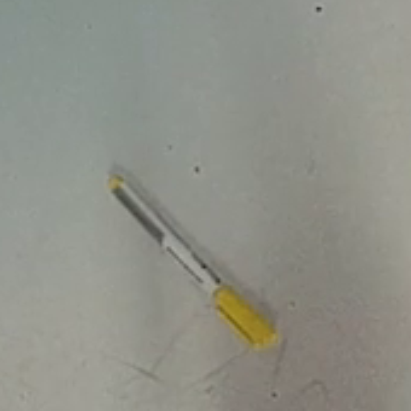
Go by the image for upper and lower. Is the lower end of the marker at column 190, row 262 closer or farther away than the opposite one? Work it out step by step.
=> Ends: lower column 271, row 347; upper column 111, row 176
Axis, upper to lower (right, down, forward): (0.62, 0.65, -0.44)
Result: closer
